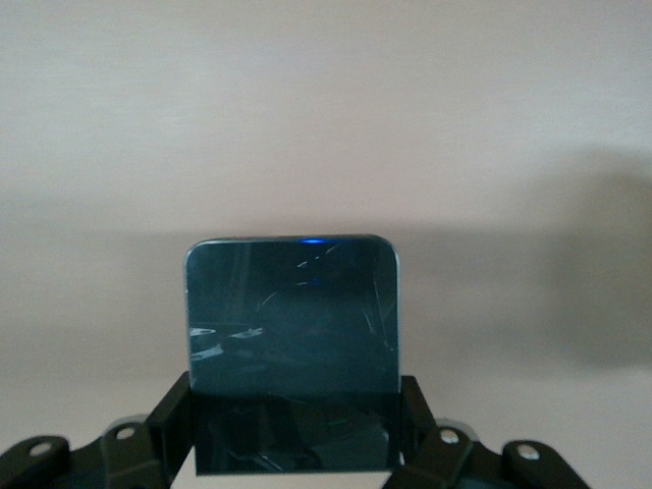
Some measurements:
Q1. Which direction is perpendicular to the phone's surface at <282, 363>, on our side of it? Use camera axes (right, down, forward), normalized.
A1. (0.00, 0.02, -1.00)

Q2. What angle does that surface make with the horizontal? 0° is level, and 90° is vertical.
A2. 10°.

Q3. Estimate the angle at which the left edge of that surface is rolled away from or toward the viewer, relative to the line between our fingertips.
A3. 0°.

